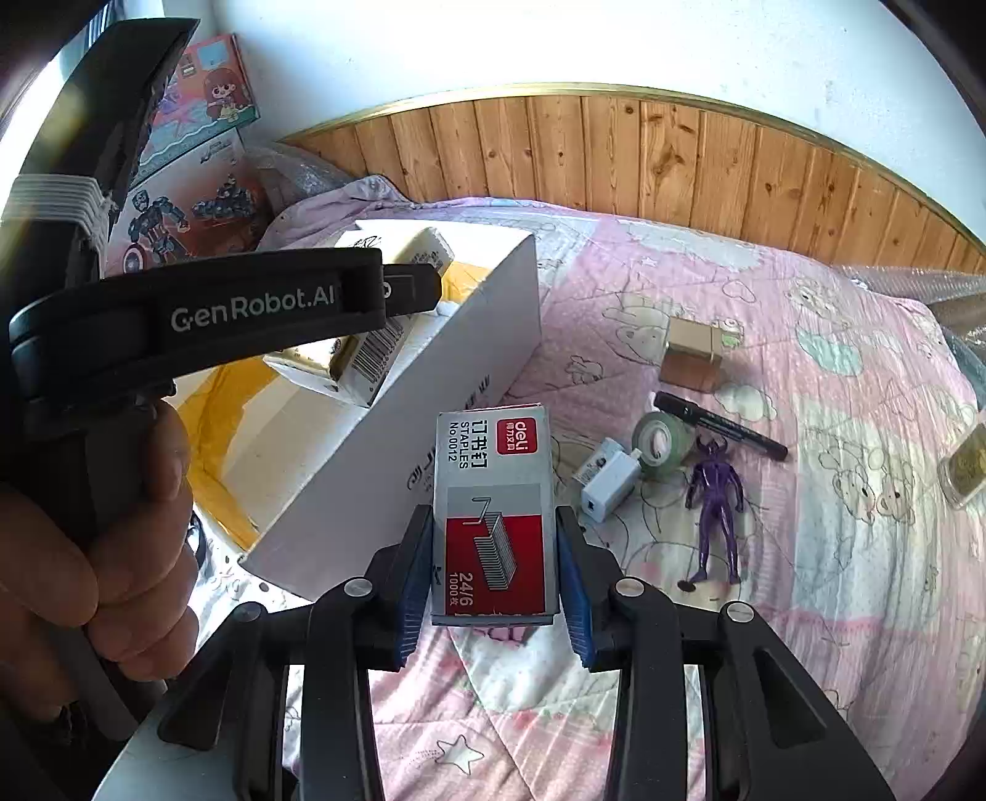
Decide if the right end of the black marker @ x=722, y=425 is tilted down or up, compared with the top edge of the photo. down
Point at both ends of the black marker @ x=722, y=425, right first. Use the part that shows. x=787, y=454 and x=654, y=398
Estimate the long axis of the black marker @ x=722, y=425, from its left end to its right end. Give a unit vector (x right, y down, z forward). x=0.94, y=0.32, z=-0.11
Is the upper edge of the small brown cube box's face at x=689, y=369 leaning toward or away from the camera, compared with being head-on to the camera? toward the camera
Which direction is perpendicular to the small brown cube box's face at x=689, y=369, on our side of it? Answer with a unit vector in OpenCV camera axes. x=-0.42, y=0.69, z=-0.58
